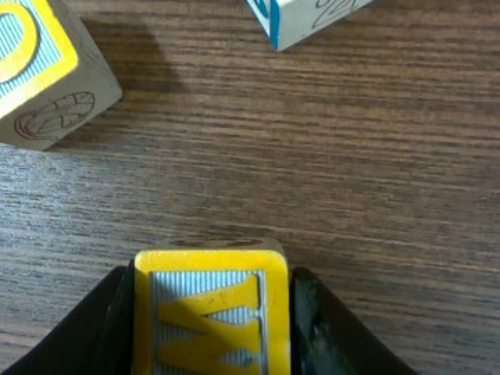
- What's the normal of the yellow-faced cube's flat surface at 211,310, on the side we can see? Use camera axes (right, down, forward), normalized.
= x=0.01, y=0.04, z=-1.00
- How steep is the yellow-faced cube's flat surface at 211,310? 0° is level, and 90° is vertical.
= 5°
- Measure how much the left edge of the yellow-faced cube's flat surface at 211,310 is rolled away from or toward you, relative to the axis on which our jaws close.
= 4° away
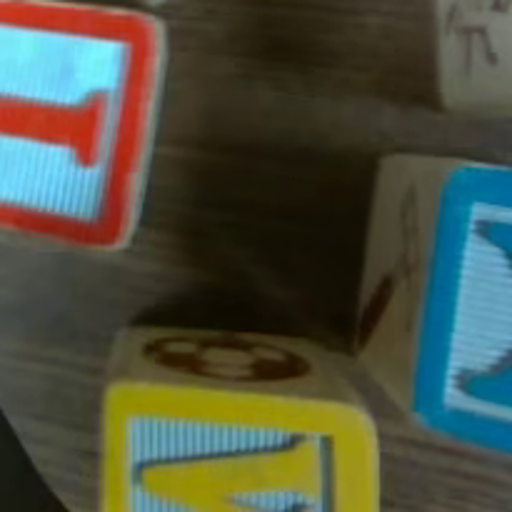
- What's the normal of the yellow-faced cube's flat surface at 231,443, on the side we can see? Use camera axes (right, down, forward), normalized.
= x=0.08, y=0.16, z=-0.98
